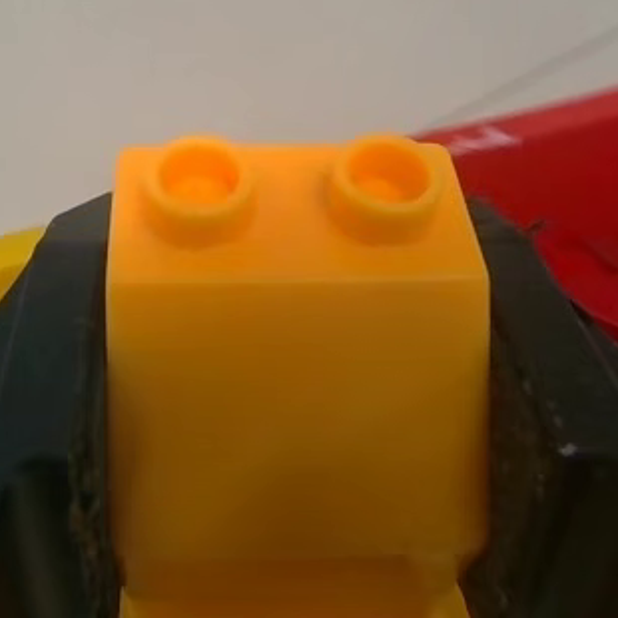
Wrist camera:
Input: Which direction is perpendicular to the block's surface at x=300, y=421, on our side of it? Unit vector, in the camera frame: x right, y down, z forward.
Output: [0.13, 0.36, -0.92]
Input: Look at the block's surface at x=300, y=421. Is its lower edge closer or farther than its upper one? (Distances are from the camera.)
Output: Farther.
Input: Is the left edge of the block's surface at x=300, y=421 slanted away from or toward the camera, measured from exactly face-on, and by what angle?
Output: 7 degrees toward.
